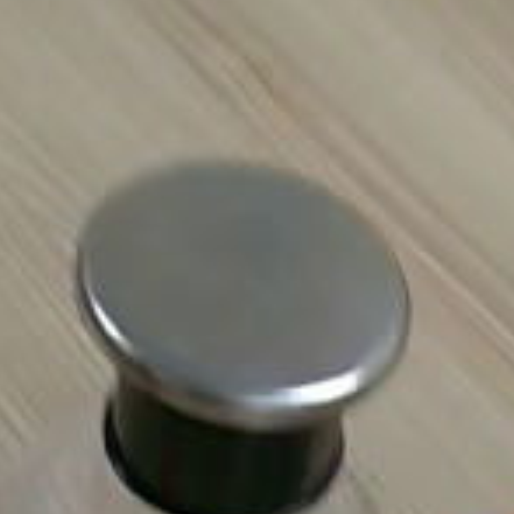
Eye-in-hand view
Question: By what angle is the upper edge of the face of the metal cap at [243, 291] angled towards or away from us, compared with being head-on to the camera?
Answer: Away by 43 degrees.

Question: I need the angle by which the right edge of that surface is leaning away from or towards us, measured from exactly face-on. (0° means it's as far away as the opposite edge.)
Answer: Away by 7 degrees.

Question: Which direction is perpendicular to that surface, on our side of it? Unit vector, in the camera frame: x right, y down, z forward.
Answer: (0.09, -0.70, -0.71)

